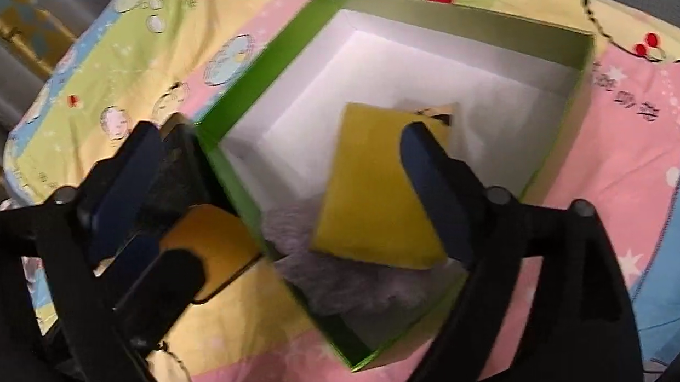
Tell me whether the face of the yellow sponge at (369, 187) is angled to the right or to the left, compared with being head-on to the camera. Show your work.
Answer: Normal (right, down, forward): [-0.20, -0.37, -0.91]
Result: To the left.
